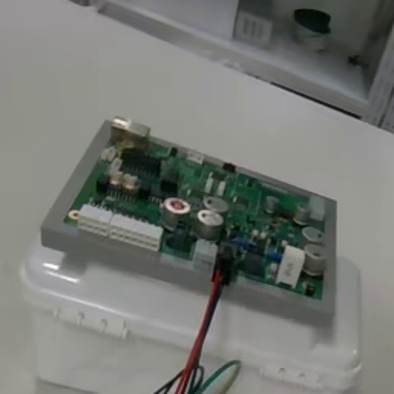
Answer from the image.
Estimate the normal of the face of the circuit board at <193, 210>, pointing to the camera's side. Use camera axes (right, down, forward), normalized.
[0.18, -0.86, -0.48]
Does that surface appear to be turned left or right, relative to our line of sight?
right
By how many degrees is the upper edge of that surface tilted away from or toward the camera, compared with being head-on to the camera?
away from the camera by 60°
